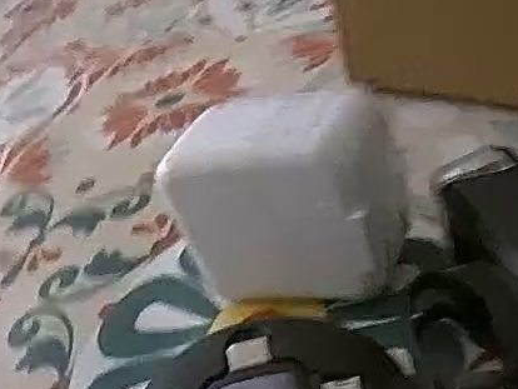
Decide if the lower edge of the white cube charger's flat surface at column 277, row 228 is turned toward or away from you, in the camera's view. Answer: away
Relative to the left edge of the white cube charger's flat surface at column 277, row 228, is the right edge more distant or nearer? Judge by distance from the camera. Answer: nearer
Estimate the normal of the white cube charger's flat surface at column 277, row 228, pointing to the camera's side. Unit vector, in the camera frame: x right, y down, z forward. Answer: x=-0.34, y=0.58, z=-0.75
